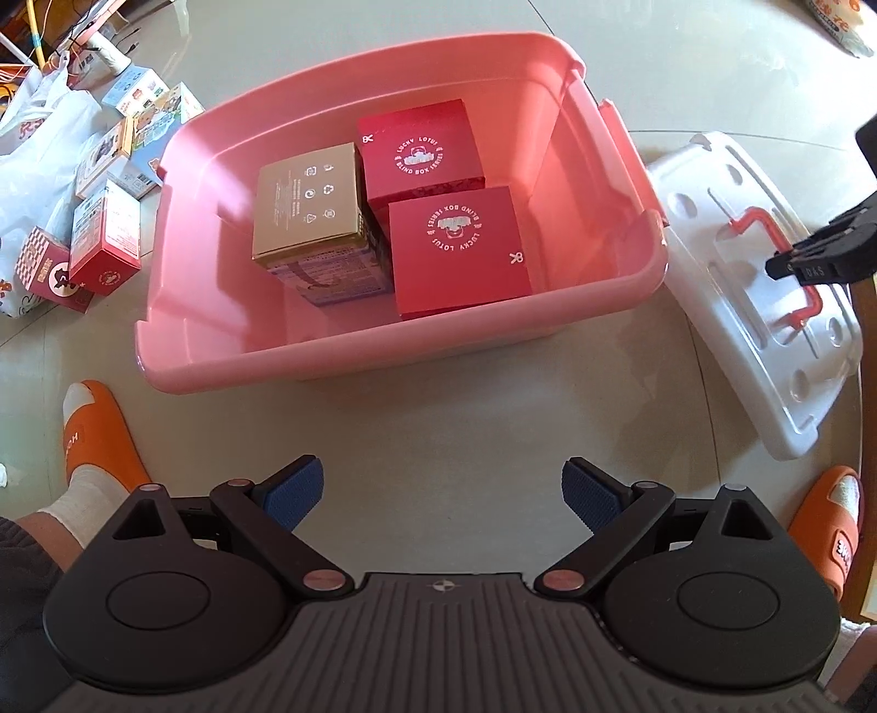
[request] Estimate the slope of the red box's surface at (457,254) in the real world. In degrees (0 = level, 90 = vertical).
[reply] 1°
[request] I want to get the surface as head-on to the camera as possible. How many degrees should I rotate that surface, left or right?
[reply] turn it right by 5°
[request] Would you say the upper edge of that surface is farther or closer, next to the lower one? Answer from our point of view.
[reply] farther
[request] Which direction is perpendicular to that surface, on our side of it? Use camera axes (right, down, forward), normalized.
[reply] (-0.12, -0.19, -0.98)
